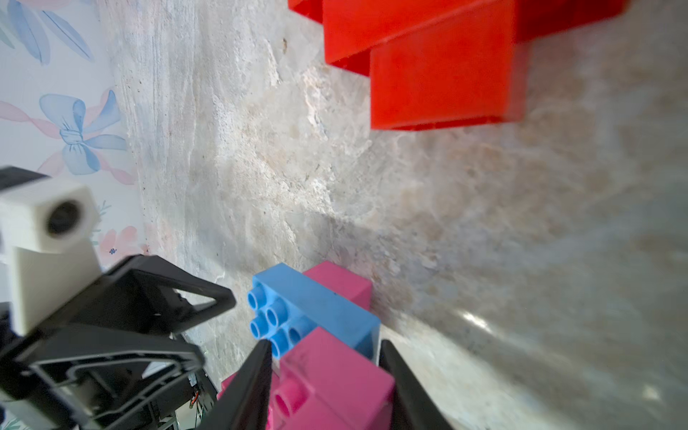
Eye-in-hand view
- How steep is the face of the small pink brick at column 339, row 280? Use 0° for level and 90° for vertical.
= 85°
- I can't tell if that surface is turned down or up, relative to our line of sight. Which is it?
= up
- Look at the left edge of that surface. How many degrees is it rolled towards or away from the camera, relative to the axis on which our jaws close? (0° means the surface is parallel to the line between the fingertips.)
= away by 2°
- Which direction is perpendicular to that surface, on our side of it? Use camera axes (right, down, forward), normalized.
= (-0.01, -0.93, -0.37)
